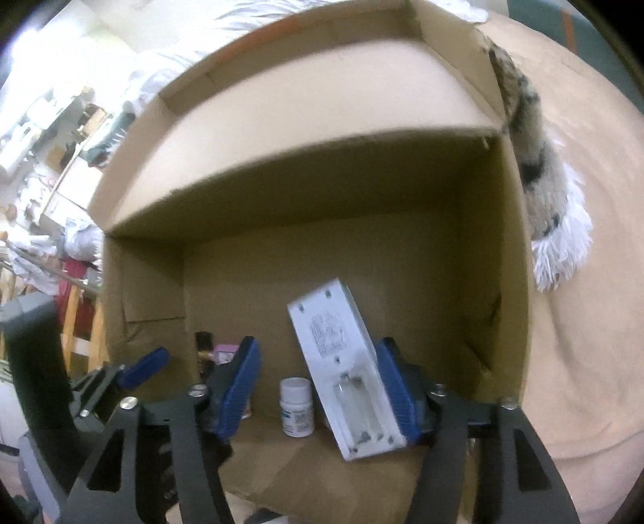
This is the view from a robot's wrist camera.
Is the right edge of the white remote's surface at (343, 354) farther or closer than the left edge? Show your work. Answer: Normal (right, down, forward): (-0.45, -0.28, -0.85)
Result: Closer
